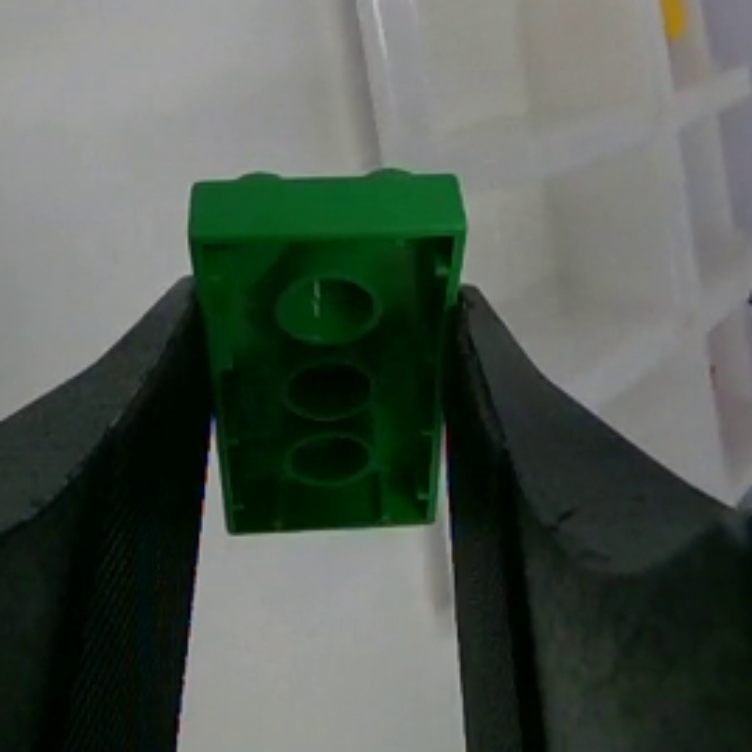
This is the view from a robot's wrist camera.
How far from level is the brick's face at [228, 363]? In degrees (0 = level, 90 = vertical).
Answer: 56 degrees
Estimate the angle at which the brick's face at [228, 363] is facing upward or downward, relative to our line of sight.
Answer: 47 degrees downward
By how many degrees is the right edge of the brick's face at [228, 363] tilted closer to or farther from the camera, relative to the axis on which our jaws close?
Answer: 6 degrees farther from the camera
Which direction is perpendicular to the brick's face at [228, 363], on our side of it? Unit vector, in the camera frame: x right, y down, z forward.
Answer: [0.08, 0.74, -0.67]
